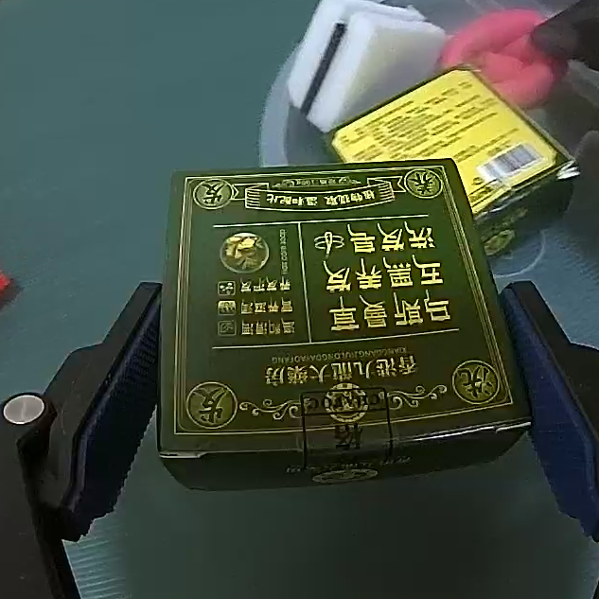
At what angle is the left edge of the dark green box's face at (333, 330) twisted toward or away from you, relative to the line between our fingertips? Toward by 2°
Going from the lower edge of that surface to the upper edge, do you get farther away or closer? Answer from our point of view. Farther away
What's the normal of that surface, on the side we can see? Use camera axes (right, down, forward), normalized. x=-0.01, y=-0.47, z=-0.88
